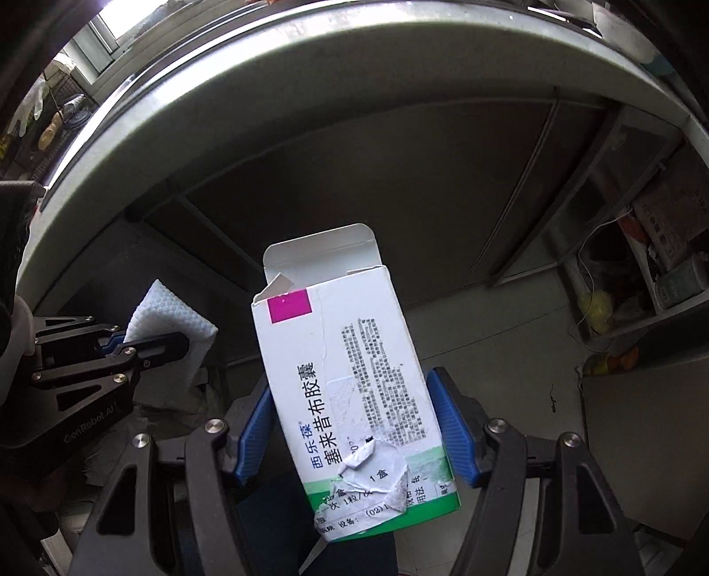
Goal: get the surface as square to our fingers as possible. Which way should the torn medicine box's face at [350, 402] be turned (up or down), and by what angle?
Turn it 31° down

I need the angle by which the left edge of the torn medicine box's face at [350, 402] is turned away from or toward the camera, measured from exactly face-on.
3° away

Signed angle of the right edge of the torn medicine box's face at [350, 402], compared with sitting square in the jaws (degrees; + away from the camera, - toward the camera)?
-1

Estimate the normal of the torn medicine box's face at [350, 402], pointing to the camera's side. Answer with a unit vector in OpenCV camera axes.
[-0.03, -0.32, -0.95]

